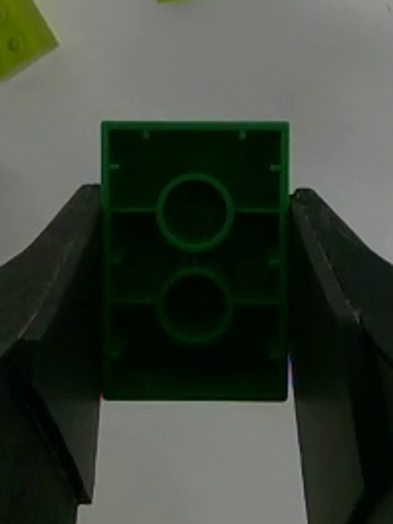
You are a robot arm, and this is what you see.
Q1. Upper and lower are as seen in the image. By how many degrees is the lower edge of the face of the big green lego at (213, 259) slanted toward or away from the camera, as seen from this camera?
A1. Away by 5 degrees

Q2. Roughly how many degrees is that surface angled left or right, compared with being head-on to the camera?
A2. Right by 1 degree

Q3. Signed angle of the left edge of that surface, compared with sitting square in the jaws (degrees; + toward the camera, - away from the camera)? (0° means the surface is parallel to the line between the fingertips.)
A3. 0

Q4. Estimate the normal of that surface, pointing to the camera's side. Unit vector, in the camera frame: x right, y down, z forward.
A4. (-0.01, 0.09, -1.00)

